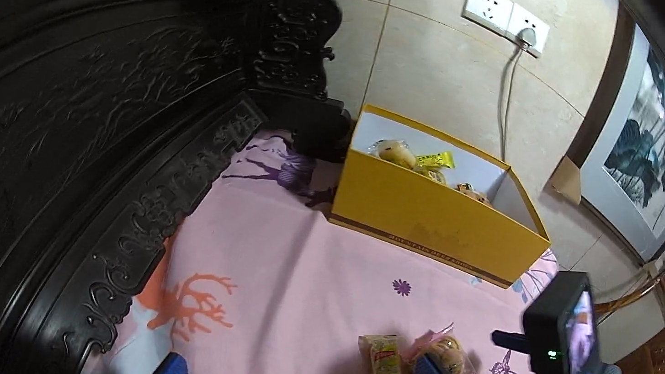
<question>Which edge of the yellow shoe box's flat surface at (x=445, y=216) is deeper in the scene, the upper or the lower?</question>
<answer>lower</answer>
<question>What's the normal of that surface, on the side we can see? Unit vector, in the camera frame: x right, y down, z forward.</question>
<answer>(-0.21, 0.55, -0.81)</answer>
